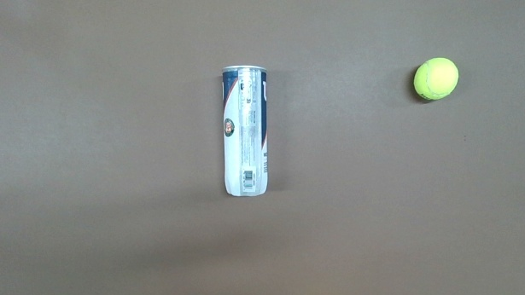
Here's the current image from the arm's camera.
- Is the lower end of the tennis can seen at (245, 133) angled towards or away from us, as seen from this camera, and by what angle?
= away by 2°
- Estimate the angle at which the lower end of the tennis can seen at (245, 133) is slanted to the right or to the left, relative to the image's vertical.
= right by 1°
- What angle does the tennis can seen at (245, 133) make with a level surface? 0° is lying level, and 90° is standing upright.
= 2°
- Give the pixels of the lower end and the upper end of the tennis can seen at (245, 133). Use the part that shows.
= (247, 196) and (244, 65)
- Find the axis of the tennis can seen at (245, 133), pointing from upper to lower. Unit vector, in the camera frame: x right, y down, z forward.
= [0.01, 1.00, 0.08]
